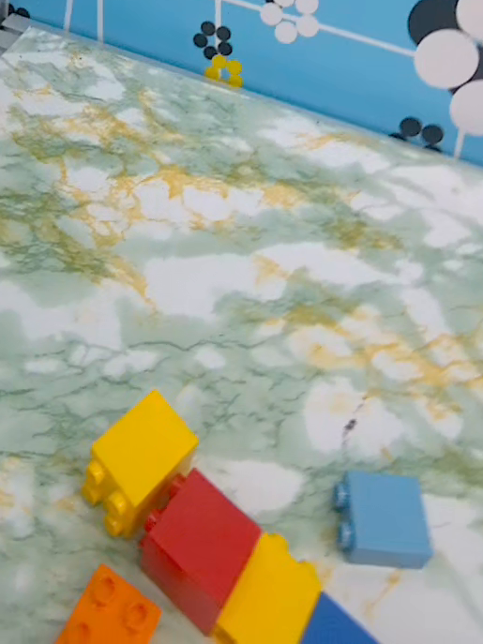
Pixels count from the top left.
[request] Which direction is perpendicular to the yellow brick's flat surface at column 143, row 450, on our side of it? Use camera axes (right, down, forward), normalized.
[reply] x=0.21, y=-0.58, z=-0.78
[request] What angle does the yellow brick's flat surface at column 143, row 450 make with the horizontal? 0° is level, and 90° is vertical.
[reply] 0 deg
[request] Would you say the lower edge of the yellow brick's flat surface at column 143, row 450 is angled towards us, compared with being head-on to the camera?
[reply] yes
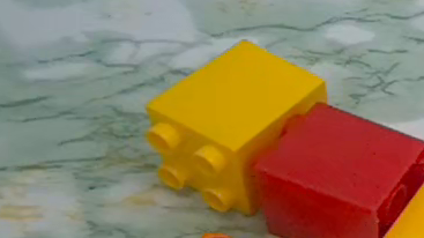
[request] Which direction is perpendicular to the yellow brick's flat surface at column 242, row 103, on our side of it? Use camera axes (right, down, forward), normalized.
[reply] x=-0.16, y=-0.73, z=-0.66
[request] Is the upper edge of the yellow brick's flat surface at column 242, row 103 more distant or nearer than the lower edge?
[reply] more distant
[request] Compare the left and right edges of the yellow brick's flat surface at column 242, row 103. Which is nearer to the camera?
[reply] right
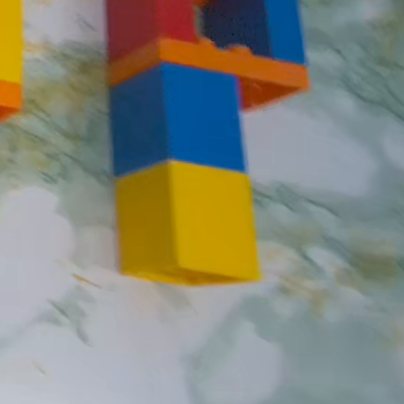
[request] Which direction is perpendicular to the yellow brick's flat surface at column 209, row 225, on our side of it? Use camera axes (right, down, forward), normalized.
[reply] x=0.65, y=-0.17, z=-0.74
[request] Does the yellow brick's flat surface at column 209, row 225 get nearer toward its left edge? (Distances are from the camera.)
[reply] yes
